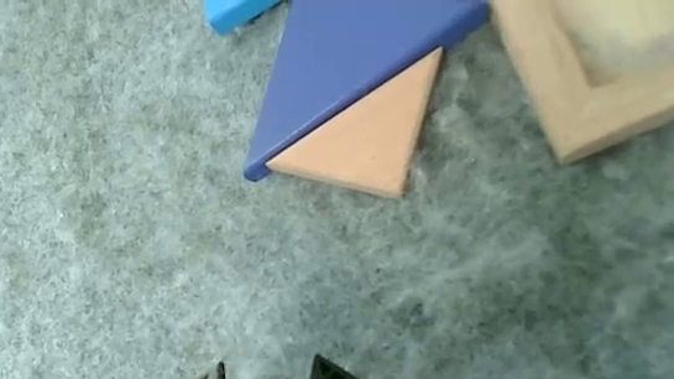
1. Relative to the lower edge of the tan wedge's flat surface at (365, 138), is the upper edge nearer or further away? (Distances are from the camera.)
Further away.
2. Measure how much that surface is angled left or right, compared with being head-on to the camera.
Left by 13°.
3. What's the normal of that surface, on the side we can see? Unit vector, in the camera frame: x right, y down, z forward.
x=-0.26, y=-0.18, z=-0.95
